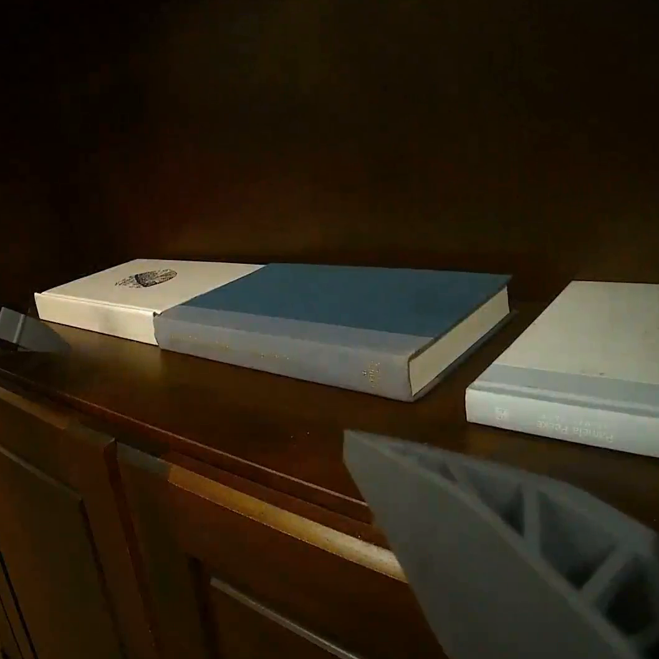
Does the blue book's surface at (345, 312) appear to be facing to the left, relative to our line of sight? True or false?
True
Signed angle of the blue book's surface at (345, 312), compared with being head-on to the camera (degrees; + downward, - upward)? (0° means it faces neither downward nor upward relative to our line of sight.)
-71
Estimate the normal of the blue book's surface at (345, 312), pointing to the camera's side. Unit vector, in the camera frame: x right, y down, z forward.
[-0.13, -0.93, -0.35]
